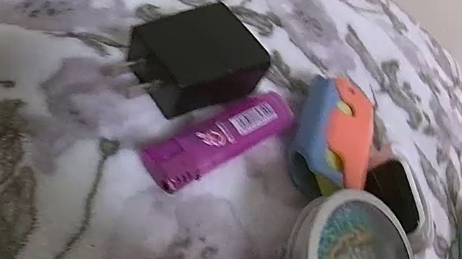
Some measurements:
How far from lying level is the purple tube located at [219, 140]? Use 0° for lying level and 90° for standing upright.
2 deg
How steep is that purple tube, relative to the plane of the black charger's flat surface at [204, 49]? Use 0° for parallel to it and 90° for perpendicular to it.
5 deg
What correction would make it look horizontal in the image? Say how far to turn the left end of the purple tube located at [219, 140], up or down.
turn it up by 27 deg
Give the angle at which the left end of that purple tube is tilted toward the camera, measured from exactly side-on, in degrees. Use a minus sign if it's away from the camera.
37
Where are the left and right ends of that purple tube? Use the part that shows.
[149, 176] and [288, 104]
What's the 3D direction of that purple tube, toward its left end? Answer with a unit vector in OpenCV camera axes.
x=-0.70, y=0.37, z=-0.61
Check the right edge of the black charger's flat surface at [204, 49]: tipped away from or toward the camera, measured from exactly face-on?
away from the camera
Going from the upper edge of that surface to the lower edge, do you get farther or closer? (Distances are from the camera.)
closer
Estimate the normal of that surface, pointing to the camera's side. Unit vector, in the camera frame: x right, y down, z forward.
x=0.34, y=-0.45, z=-0.82
